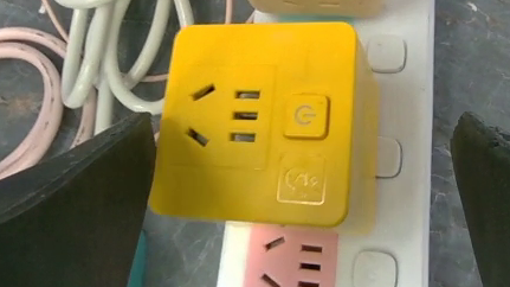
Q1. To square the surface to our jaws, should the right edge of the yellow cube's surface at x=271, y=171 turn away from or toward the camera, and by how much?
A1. Turn it away from the camera by 13 degrees

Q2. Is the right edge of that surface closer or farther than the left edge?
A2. Closer

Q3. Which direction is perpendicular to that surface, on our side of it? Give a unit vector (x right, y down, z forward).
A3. [-0.32, -0.18, -0.93]

